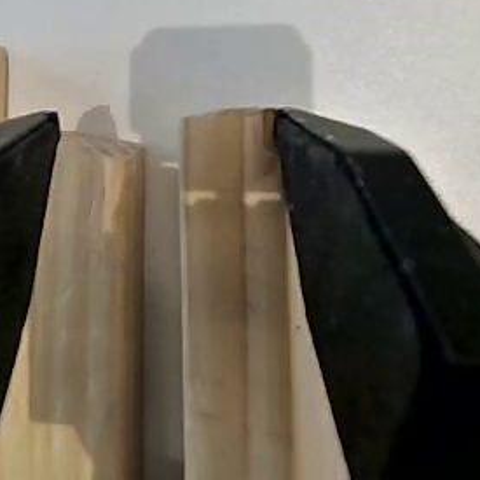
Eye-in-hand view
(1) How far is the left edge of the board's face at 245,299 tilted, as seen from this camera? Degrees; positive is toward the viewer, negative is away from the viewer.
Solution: -11
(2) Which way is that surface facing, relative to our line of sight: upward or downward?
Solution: down
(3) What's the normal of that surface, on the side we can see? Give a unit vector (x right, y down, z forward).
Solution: [-0.18, 0.13, -0.97]
